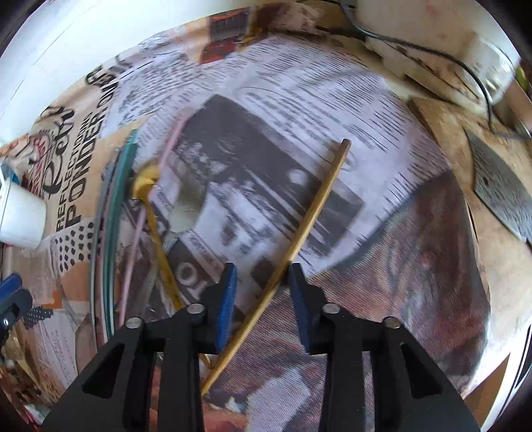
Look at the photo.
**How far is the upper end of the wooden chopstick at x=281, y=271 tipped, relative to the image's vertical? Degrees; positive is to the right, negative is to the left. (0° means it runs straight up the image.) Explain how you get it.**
Ends: upper x=348, y=140; lower x=200, y=393
Result: 30

